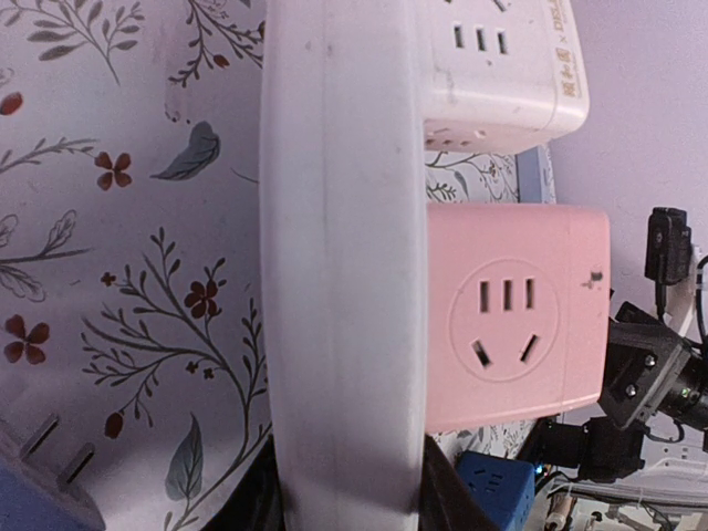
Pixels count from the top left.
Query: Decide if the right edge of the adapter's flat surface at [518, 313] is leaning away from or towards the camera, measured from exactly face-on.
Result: away from the camera
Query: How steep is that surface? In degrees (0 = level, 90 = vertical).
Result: 43°
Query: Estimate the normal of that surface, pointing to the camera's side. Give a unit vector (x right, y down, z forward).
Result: [0.10, 0.01, -1.00]
